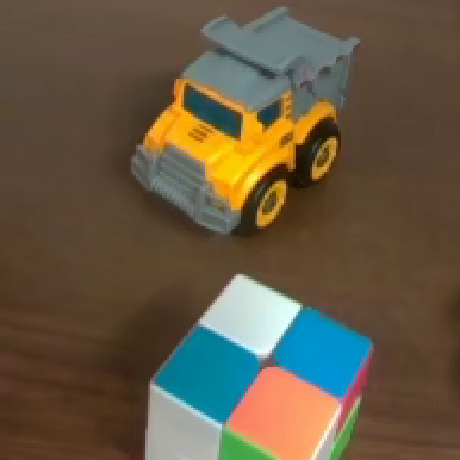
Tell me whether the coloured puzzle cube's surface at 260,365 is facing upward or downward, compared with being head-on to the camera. Upward
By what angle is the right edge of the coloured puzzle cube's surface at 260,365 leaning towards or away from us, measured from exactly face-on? Away from us by 8 deg
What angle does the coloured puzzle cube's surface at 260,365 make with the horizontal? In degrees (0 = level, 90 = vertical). 0 deg
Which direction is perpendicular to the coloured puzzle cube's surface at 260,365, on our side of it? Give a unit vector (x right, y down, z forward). [0.09, -0.70, -0.71]
